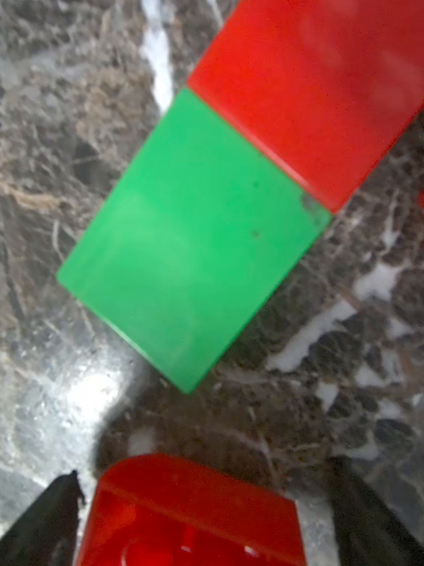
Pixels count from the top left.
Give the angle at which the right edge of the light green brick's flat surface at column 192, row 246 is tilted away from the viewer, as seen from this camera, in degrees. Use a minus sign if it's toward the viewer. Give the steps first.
Normal (right, down, forward): (-0.09, 0.13, -0.99)
Result: -8
